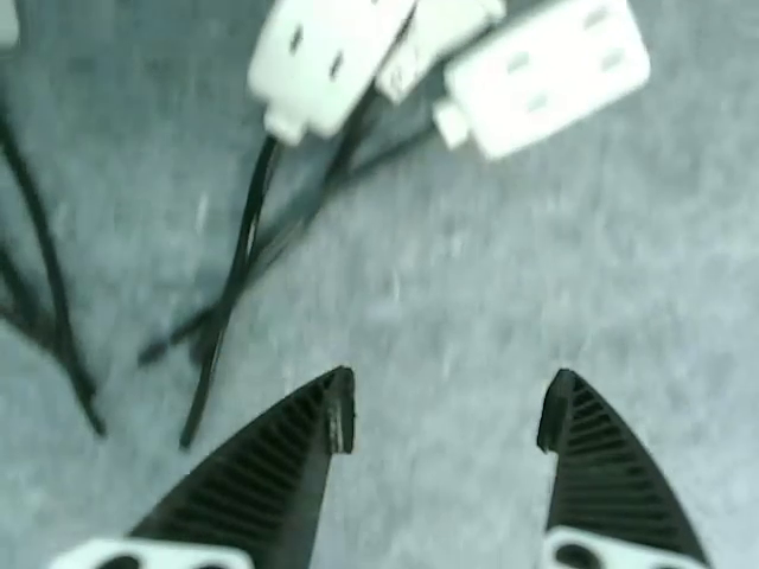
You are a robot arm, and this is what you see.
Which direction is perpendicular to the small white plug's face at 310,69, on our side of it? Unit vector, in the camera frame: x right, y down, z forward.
(-0.06, 0.47, -0.88)

